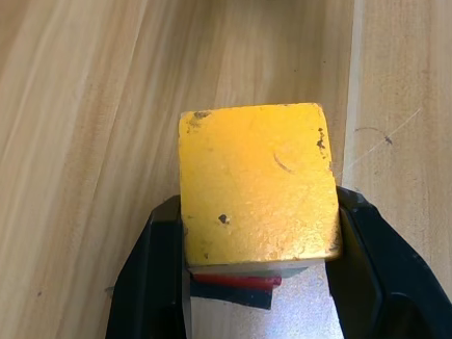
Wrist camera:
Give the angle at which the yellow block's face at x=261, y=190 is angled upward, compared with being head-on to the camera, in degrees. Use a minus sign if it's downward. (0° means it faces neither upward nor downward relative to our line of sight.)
13
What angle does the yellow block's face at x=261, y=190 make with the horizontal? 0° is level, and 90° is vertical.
5 deg
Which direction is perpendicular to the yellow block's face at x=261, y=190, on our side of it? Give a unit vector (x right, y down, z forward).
x=0.02, y=-0.27, z=-0.96
